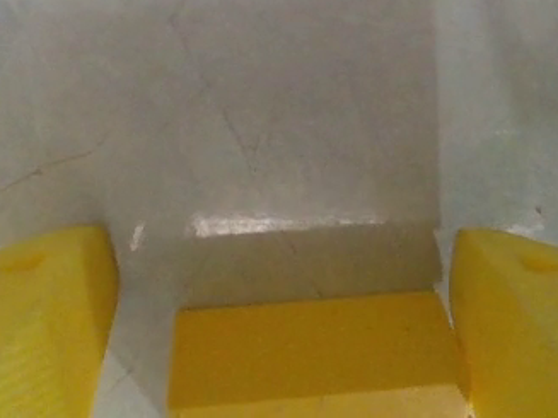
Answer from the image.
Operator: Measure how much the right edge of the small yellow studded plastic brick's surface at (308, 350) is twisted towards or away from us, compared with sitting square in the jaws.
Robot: 2° towards
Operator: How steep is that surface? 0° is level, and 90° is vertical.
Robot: 89°
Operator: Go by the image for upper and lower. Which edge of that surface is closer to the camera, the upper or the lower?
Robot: Lower
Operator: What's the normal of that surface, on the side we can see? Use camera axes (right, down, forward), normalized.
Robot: [-0.03, -0.81, -0.59]
